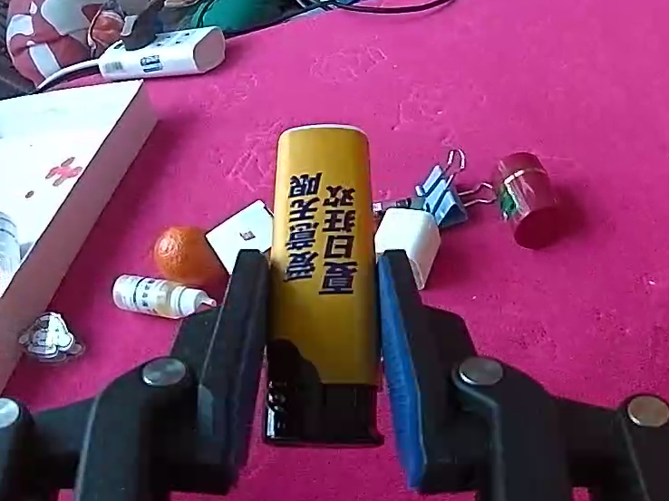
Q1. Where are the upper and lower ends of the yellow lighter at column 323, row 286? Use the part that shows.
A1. column 325, row 125 and column 321, row 445

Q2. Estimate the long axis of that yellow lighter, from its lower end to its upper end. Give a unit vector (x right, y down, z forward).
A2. (0.00, -0.90, 0.43)

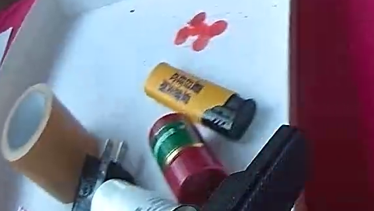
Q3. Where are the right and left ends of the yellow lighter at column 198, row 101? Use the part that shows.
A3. column 250, row 126 and column 148, row 73

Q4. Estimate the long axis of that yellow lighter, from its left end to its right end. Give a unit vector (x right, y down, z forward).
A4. (0.66, 0.31, -0.69)

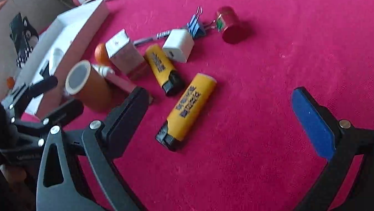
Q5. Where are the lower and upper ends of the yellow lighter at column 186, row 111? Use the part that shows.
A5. column 164, row 146 and column 207, row 74

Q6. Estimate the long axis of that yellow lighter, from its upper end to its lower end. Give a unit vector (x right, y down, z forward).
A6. (-0.51, 0.84, -0.18)

